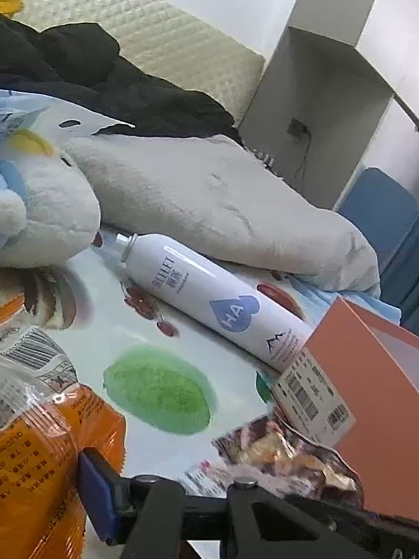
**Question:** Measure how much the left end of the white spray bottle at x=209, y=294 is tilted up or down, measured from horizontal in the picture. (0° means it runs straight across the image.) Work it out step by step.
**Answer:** Ends: left x=113, y=241; right x=300, y=353
Result: up by 31°

